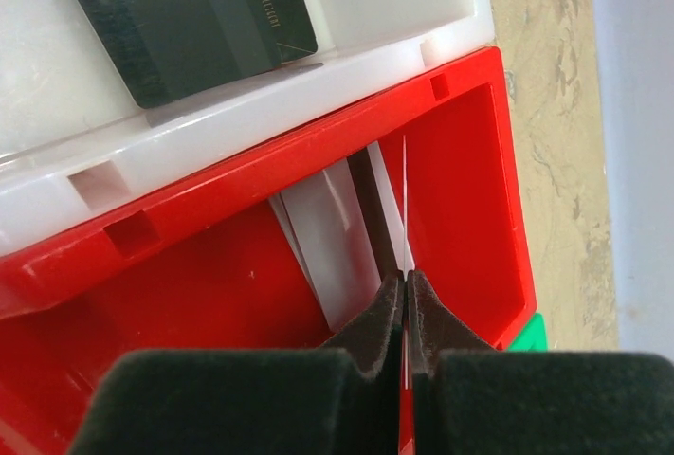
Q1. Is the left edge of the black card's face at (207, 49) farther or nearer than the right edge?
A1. Nearer.

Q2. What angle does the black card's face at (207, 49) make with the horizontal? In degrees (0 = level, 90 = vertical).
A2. 1 degree.

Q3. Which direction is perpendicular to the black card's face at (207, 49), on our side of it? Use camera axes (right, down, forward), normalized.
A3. (0.56, 0.15, -0.81)

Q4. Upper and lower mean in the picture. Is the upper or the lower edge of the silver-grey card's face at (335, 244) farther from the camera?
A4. The lower edge.

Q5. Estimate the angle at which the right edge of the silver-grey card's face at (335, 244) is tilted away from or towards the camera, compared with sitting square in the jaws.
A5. 44 degrees away from the camera.

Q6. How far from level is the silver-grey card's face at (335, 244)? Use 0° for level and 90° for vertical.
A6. 2 degrees.

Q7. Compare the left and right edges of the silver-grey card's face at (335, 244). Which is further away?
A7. The right edge.

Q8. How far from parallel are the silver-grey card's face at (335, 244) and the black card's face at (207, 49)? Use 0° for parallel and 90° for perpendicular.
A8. 2 degrees.

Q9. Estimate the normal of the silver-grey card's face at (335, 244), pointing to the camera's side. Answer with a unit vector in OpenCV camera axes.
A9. (0.57, 0.18, -0.80)

